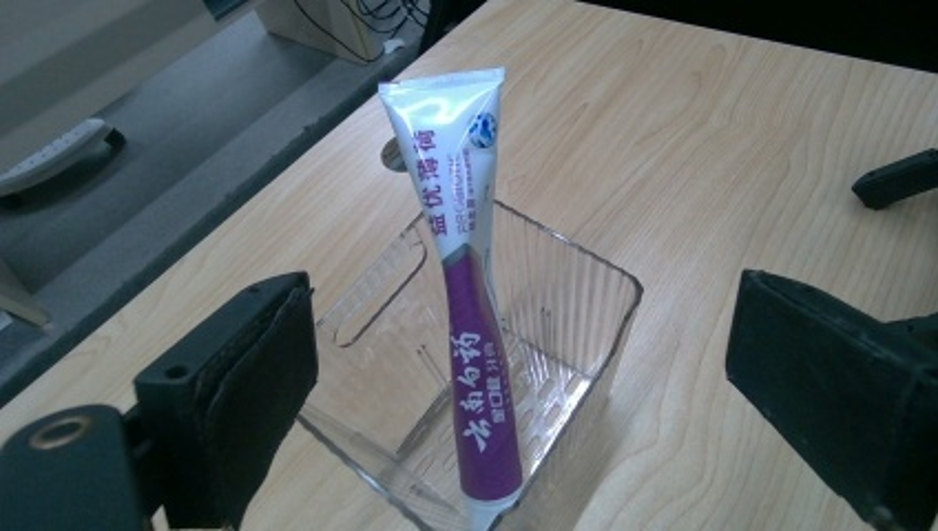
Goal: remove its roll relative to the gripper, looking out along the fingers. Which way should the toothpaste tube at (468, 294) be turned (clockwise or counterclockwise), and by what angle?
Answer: turn it 7° clockwise
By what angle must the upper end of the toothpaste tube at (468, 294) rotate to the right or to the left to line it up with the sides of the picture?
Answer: turn it 7° to the right
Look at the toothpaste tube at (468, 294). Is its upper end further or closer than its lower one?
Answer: closer
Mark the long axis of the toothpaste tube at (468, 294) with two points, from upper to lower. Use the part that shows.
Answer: (441, 75) and (497, 526)
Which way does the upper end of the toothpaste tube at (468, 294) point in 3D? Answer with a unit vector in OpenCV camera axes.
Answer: (-0.12, -0.97, -0.22)
